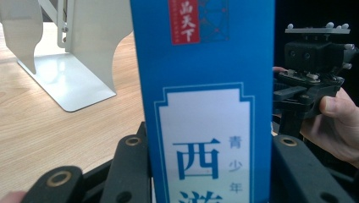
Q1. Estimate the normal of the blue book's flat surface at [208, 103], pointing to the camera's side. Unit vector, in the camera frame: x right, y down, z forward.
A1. x=-0.09, y=0.31, z=-0.95

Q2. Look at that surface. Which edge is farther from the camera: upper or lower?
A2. Lower.

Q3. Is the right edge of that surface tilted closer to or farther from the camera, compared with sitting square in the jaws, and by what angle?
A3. Closer by 5 deg.

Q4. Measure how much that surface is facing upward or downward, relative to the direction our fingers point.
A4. 0 deg.

